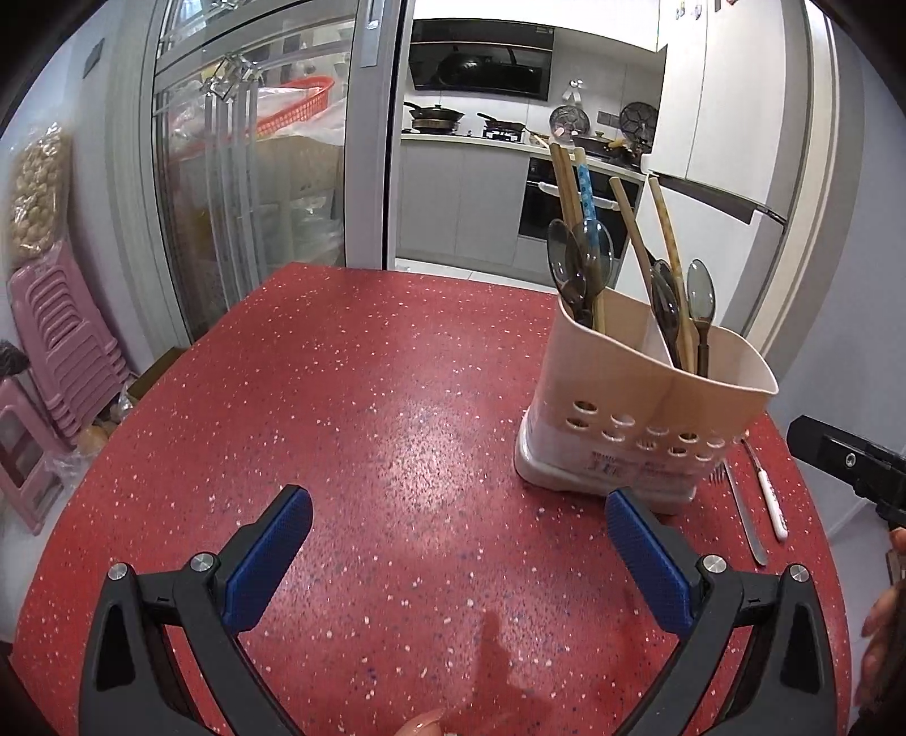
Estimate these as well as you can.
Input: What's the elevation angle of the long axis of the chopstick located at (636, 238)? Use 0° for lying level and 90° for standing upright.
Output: 51 degrees
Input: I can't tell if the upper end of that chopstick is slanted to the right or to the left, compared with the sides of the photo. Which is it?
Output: Left
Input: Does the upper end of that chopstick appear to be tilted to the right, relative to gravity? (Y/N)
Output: N
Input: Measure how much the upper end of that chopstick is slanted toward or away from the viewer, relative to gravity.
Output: Away by 20 degrees
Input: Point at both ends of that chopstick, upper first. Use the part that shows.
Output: (613, 176) and (653, 300)
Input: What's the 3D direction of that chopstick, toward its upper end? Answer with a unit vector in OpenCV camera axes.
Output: [-0.27, -0.96, -0.07]
